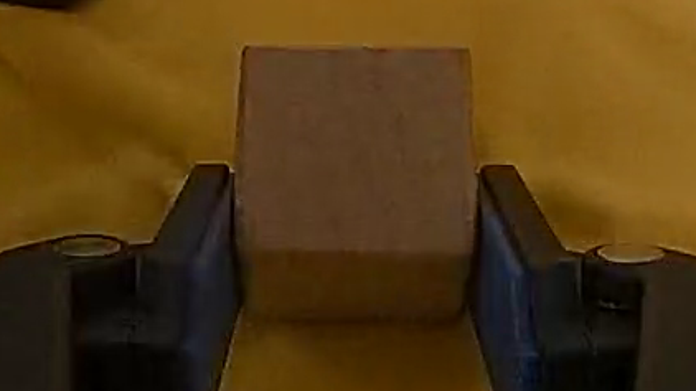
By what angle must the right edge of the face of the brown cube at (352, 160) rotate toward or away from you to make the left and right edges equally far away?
0 deg.
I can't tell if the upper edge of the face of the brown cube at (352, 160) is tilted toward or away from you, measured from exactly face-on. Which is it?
Away.
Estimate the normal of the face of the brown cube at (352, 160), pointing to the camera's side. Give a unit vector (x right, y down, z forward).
[0.00, -0.41, -0.91]
